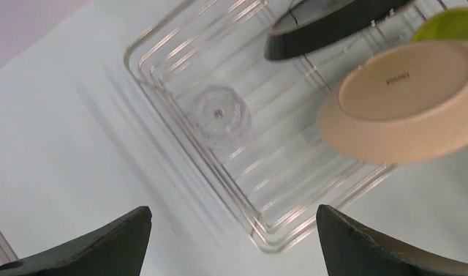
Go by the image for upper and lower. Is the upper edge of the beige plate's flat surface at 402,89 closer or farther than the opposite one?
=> farther
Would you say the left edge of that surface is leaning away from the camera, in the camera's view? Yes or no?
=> yes
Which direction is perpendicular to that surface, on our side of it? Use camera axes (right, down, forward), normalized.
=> [-0.52, -0.69, -0.50]
